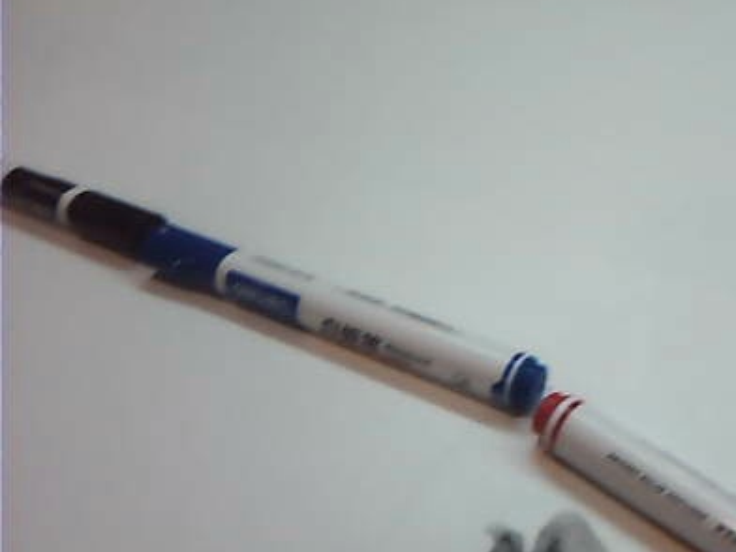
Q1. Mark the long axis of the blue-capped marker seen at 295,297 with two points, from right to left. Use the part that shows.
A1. 541,392 and 2,182

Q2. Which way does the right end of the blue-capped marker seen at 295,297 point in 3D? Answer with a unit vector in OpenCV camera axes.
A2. (0.79, 0.31, -0.53)

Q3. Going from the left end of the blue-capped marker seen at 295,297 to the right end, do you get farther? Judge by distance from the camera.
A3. no

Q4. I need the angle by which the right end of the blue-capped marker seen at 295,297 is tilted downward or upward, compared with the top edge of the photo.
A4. 21° down

